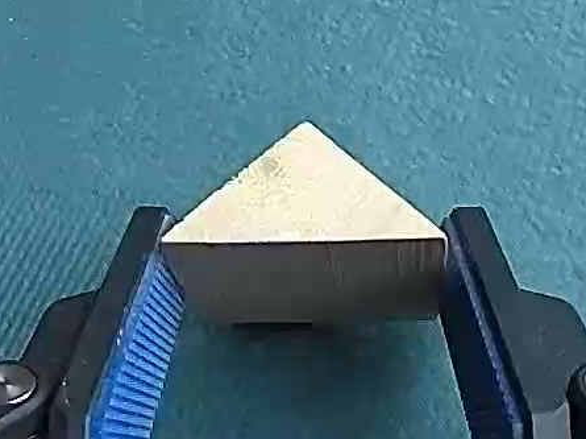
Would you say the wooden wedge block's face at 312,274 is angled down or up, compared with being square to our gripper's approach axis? Down
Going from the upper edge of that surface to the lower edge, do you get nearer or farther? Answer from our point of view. Farther
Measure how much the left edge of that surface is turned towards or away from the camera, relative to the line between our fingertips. 3 degrees away
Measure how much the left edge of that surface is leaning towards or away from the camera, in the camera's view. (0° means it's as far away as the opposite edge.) 8 degrees away
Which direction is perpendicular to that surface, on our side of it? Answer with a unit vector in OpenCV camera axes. [-0.08, 0.84, -0.53]
